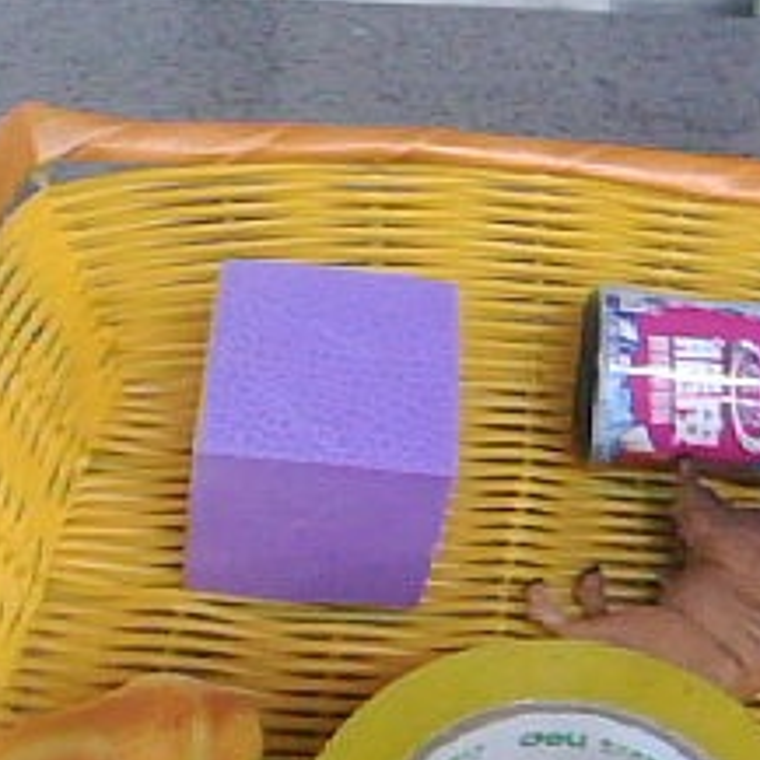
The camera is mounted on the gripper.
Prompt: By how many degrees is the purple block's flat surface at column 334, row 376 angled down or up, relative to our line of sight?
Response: Up by 39°.

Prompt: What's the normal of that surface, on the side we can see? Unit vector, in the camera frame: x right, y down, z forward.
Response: (0.14, -0.63, -0.77)

